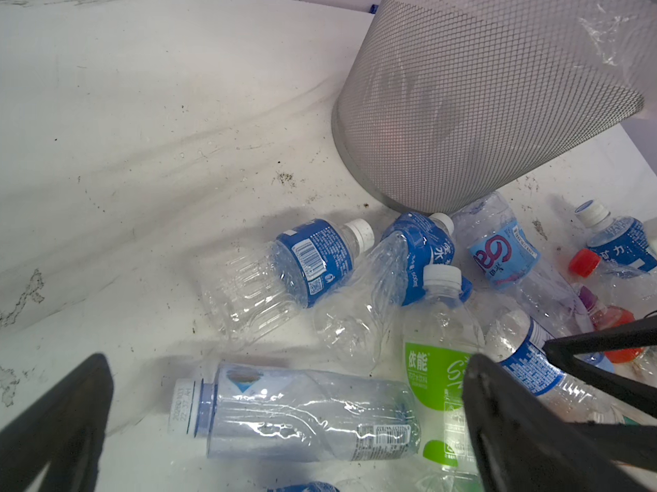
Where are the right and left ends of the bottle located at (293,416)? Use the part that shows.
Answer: (418,421) and (170,410)
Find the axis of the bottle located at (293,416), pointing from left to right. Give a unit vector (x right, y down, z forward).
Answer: (0.93, 0.12, 0.33)
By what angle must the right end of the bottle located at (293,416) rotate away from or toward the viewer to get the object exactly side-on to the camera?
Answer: Turn it 17° toward the viewer
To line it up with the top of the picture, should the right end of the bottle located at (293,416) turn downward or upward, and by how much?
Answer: Turn it 3° upward
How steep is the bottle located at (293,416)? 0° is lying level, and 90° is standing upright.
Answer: 1°
